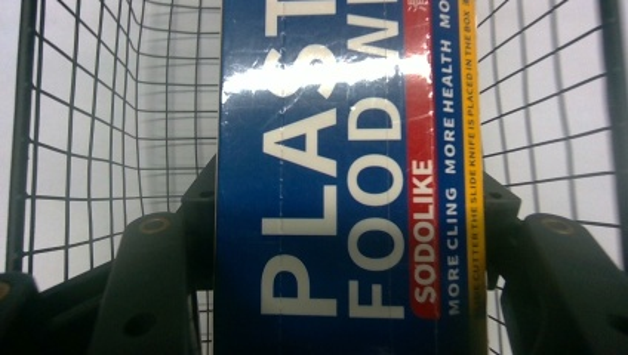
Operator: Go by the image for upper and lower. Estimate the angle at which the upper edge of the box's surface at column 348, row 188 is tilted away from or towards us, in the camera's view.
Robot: 3° away from us
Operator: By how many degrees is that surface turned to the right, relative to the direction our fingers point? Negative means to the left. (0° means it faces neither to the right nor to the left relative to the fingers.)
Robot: -4
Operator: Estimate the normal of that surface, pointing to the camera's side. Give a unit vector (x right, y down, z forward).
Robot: (-0.07, -0.09, -0.99)
